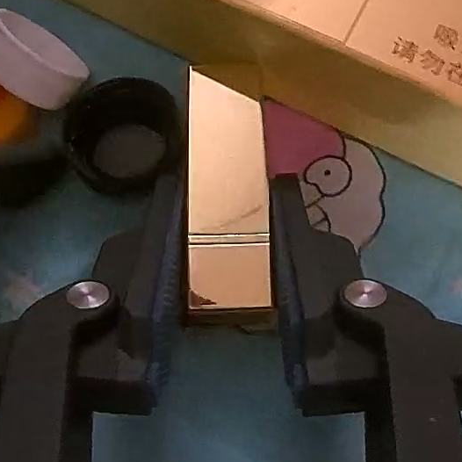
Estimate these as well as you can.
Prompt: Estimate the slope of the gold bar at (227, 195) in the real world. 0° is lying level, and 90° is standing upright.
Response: 3 degrees

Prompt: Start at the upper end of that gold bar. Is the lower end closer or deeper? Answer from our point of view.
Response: closer

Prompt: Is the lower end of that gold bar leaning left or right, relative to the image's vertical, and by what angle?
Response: 3 degrees right

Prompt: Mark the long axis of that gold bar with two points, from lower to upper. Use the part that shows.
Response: (233, 324) and (221, 65)

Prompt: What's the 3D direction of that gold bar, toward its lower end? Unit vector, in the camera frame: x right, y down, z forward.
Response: [0.04, 0.96, -0.26]

